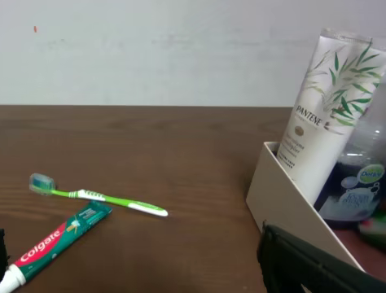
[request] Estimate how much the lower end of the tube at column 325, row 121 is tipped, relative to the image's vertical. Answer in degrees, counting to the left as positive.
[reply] 24
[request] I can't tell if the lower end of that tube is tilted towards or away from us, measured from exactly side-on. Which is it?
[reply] away from us
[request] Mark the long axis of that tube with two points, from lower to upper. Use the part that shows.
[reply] column 291, row 197 and column 366, row 30
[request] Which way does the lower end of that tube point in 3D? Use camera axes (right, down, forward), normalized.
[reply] [-0.18, 0.89, 0.42]
